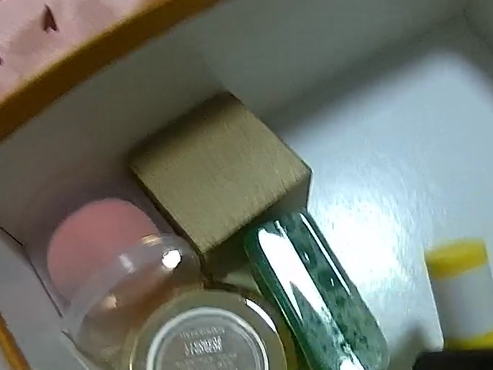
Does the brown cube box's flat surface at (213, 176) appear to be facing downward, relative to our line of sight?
Nope

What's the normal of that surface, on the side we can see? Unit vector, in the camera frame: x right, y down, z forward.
(-0.01, -0.46, -0.89)

